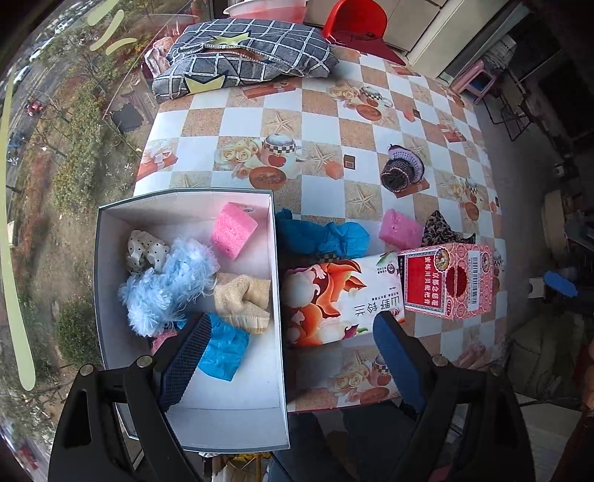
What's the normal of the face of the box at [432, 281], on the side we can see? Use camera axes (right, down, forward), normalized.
x=-0.99, y=-0.03, z=-0.15
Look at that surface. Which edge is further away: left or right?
left
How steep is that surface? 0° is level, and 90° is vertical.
90°
